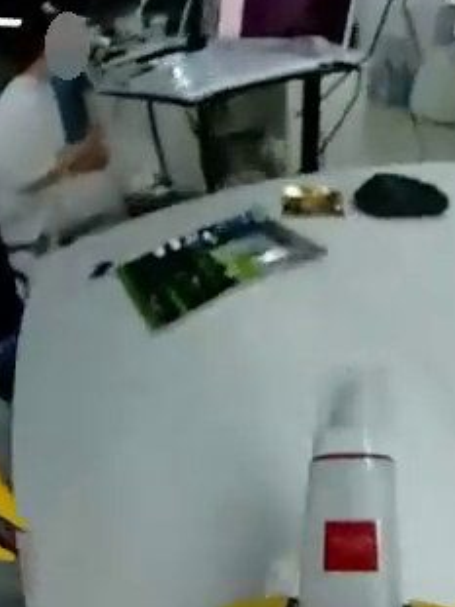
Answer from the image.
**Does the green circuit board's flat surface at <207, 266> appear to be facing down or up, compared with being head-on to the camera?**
Up.

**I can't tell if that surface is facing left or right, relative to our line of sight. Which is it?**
Left.

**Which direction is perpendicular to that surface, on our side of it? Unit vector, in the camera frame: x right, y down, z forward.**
[-0.15, -0.76, -0.64]

